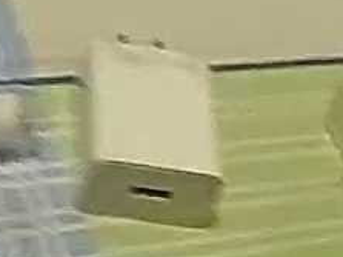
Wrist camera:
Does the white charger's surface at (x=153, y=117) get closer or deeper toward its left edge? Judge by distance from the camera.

closer

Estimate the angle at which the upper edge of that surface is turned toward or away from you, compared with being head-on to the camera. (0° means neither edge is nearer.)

away from me by 42°

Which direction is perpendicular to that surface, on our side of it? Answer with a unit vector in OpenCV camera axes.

x=0.27, y=-0.64, z=-0.72

